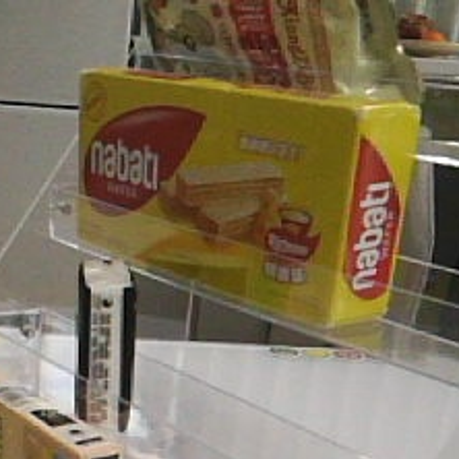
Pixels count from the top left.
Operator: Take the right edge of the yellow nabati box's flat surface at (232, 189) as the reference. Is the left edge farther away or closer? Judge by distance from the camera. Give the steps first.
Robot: Normal (right, down, forward): [-0.73, 0.09, -0.68]
Result: farther away
